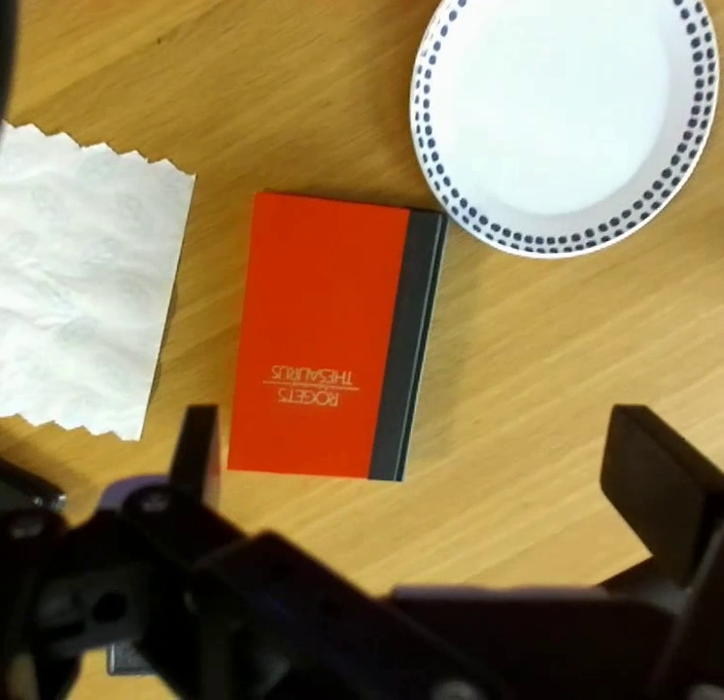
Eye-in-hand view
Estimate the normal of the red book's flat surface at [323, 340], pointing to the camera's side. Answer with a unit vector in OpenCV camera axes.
[0.23, 0.25, -0.94]
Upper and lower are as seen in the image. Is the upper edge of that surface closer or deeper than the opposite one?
closer
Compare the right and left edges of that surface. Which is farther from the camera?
right
